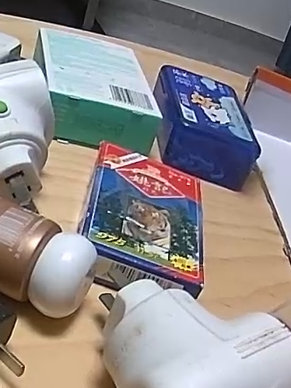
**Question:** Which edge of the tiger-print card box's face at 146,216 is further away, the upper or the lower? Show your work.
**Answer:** Normal (right, down, forward): [0.35, -0.77, -0.54]
Result: upper

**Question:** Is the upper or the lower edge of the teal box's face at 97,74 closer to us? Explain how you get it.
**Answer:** Normal (right, down, forward): [0.35, -0.77, -0.54]
Result: lower

